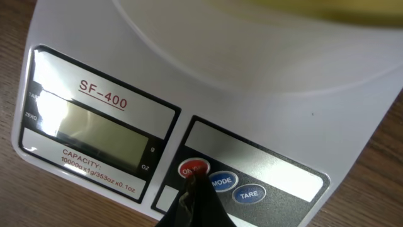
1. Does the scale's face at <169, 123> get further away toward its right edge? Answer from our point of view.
No
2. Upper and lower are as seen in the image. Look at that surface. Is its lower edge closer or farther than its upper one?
Farther
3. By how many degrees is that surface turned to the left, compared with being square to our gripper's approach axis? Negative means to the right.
5
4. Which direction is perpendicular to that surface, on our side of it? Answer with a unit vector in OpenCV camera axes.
x=-0.09, y=0.25, z=-0.96
